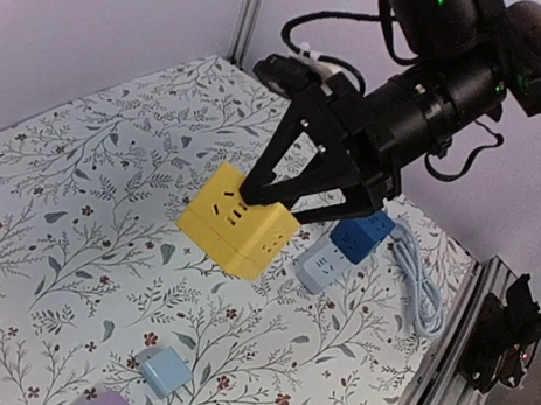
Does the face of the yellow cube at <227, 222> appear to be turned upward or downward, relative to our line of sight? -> Upward
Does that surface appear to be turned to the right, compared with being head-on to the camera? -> No
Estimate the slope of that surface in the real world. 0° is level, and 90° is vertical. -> 47 degrees
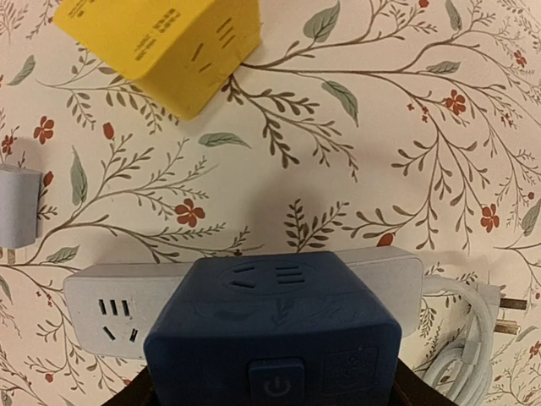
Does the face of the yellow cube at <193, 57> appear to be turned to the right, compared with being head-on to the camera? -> Yes
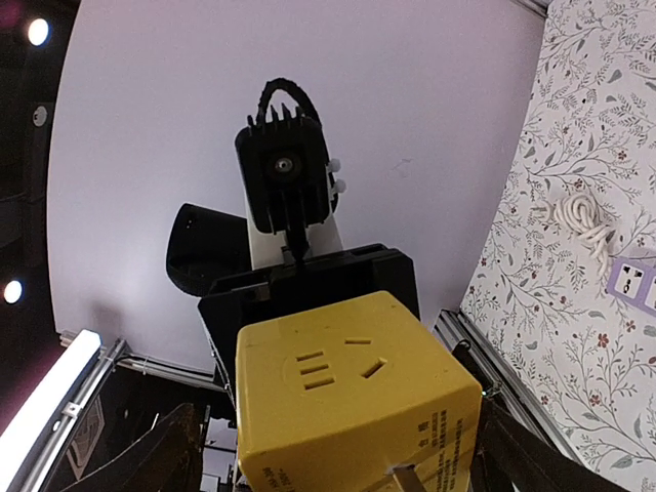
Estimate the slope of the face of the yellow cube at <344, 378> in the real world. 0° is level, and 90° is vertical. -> 65 degrees
